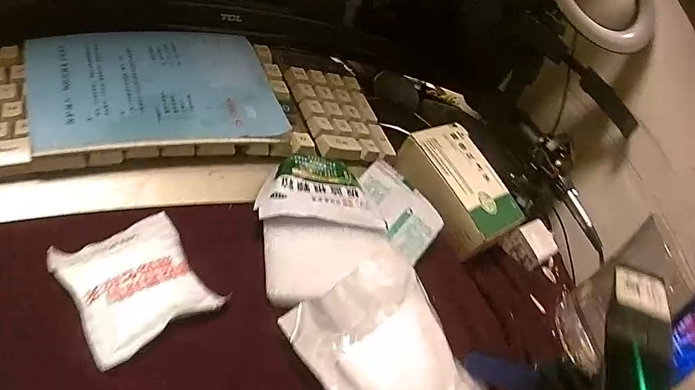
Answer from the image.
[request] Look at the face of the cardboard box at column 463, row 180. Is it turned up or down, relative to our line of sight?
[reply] up
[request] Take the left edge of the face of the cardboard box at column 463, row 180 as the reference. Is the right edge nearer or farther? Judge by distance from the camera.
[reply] farther
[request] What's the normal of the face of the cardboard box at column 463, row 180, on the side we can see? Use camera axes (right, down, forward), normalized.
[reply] (0.33, -0.57, -0.75)
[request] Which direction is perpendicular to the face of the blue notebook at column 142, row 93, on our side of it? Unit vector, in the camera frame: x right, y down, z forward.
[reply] (0.55, -0.44, -0.71)
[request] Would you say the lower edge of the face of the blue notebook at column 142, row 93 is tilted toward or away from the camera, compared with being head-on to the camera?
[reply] toward
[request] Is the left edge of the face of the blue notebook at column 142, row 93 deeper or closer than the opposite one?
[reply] closer
